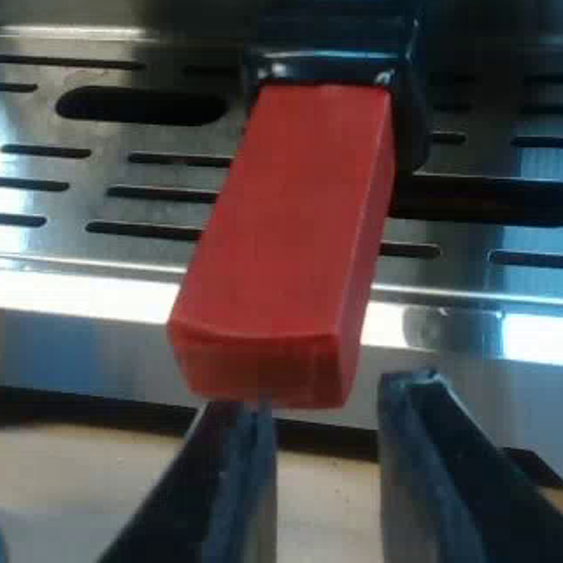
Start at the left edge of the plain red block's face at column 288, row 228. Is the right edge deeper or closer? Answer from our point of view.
Closer.
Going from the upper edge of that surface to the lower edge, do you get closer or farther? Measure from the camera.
Closer.
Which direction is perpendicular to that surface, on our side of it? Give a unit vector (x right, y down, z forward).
(-0.14, -0.66, -0.74)
